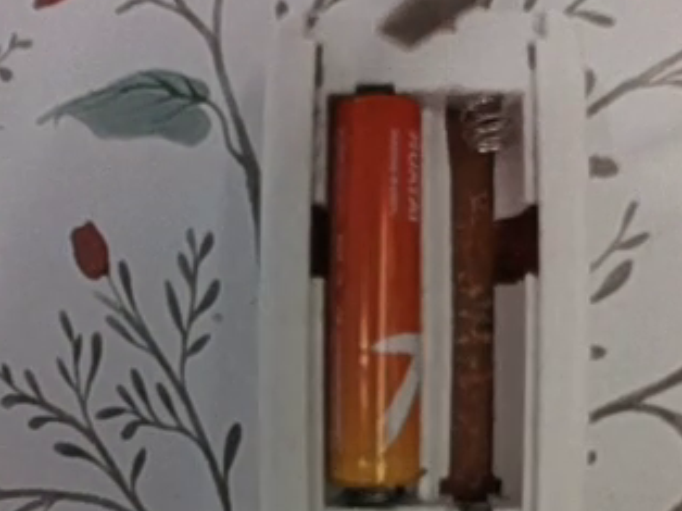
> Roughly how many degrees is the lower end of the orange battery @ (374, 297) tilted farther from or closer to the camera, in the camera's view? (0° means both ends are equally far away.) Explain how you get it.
Ends: lower (373, 503); upper (376, 92)
Axis, upper to lower (right, down, forward): x=-0.01, y=0.99, z=-0.14
Result: closer by 5°
